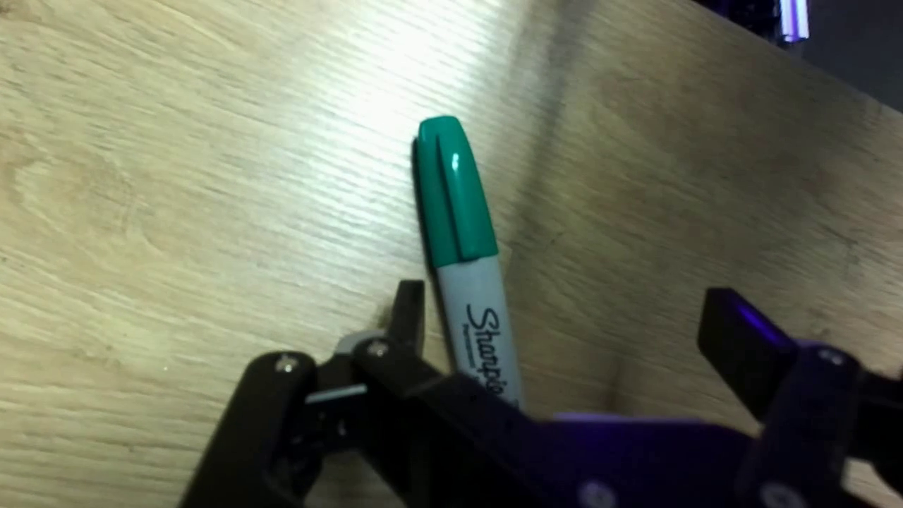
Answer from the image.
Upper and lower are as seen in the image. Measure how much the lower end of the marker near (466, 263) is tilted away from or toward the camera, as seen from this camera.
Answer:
2° toward.
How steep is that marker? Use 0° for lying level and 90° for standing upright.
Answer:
0°.
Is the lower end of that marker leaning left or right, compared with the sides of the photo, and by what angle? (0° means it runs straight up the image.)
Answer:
14° right.
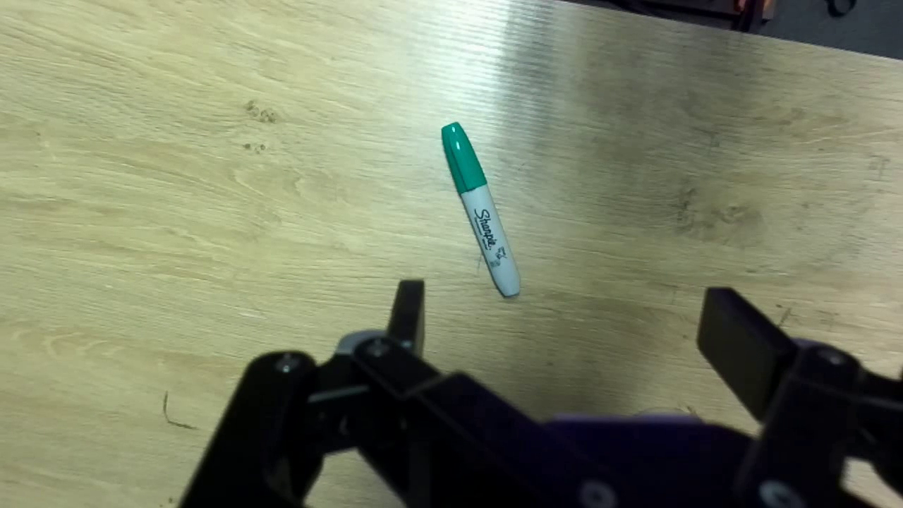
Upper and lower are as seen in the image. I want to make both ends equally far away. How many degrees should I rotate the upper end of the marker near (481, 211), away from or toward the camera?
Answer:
Turn it 4° away from the camera.
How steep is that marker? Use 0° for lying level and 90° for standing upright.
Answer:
0°.
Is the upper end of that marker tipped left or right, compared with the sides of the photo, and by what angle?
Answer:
21° left.
